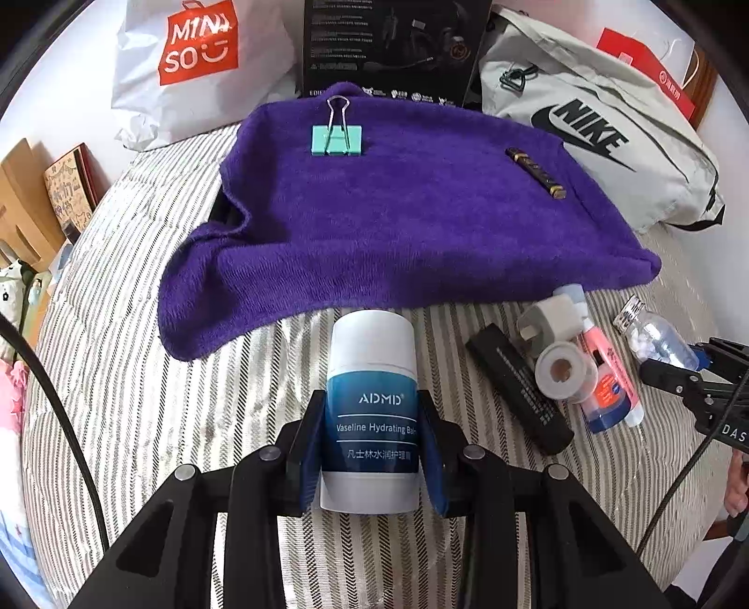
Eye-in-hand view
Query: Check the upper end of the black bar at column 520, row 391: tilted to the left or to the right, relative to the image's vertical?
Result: left
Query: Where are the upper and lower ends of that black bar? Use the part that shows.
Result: column 477, row 331 and column 559, row 453
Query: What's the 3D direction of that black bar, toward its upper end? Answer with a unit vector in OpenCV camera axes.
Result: (-0.52, -0.75, 0.41)
